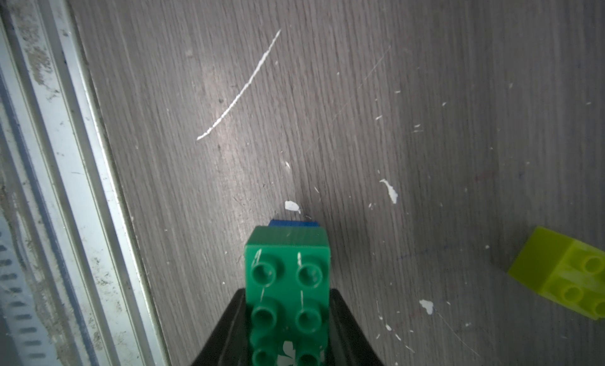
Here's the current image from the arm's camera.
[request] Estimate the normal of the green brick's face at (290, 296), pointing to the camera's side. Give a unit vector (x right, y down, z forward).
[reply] x=-0.04, y=0.04, z=-1.00
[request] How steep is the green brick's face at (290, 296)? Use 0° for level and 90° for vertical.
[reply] 7 deg
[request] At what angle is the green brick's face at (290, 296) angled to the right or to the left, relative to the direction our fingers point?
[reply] to the left by 5 deg
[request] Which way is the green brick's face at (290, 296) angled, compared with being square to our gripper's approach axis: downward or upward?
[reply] upward
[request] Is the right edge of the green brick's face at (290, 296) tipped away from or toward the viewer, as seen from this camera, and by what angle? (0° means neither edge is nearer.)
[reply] toward the viewer by 6 deg
